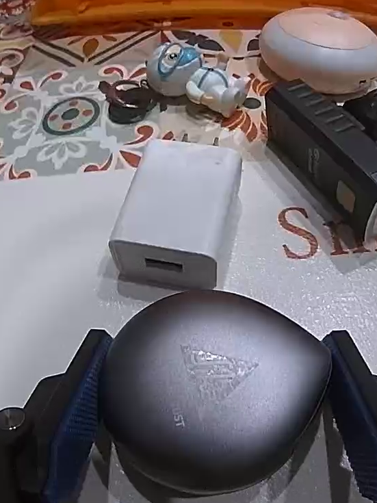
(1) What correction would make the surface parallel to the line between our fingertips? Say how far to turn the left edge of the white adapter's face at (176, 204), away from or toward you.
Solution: Turn it 1° away from me
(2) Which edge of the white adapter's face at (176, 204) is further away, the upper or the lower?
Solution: The upper edge
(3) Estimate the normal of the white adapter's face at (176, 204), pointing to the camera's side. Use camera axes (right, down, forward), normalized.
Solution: x=-0.03, y=-0.52, z=-0.85
